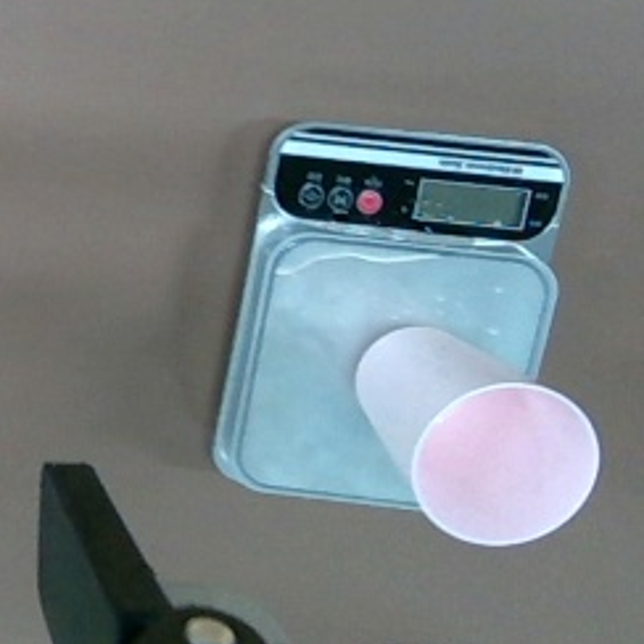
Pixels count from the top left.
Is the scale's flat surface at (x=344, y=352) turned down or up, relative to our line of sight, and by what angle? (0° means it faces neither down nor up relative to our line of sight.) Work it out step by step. Normal (right, down, forward): [0.35, 0.39, -0.85]
Result: 26° down
